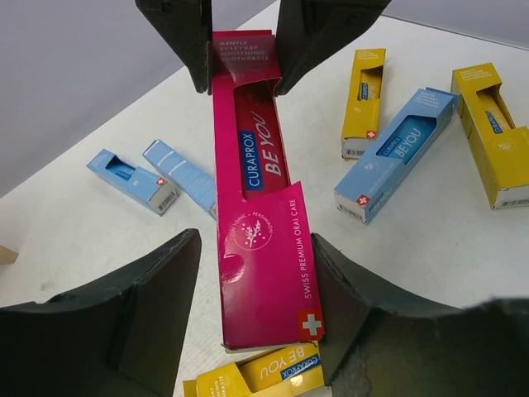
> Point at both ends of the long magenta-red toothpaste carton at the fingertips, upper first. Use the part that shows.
234,30 and 279,345
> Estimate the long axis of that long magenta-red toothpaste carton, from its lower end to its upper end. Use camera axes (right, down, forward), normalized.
[-0.13, -0.86, 0.50]
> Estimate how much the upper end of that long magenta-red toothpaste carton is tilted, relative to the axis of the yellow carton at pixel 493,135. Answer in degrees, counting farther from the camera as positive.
-2
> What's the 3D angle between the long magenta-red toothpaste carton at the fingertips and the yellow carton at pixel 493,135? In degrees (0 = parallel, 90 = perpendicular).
17 degrees.
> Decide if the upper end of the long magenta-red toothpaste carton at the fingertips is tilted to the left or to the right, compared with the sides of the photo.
To the left.
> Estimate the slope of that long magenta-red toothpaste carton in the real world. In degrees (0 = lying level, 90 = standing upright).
8 degrees.
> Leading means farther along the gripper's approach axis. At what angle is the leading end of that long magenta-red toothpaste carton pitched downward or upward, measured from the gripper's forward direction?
10 degrees upward.
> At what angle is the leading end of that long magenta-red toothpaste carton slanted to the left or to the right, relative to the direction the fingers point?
8 degrees to the left.
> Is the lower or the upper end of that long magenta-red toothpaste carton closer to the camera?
The lower end.
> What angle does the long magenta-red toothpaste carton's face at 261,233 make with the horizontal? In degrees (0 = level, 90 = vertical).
18 degrees.
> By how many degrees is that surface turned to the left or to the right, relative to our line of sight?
2 degrees to the left.
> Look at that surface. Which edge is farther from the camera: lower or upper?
The upper edge.
